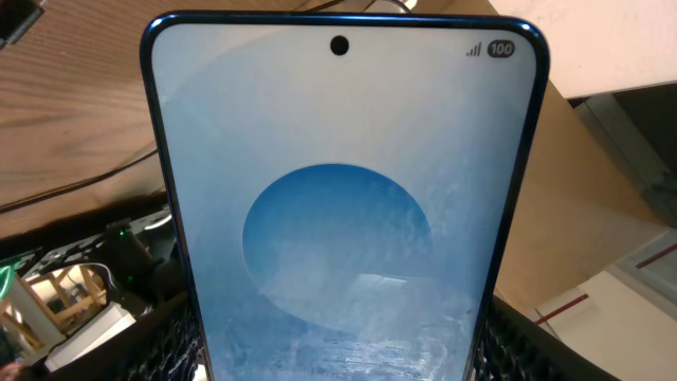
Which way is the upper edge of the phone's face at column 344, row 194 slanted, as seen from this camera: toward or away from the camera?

Toward.

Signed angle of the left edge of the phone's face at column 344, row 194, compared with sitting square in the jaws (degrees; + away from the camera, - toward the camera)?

1

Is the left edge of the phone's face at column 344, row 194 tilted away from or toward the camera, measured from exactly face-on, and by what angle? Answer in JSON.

{"direction": "away", "degrees": 1}

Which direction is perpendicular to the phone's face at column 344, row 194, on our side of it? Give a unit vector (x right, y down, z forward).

x=-0.03, y=0.37, z=-0.93

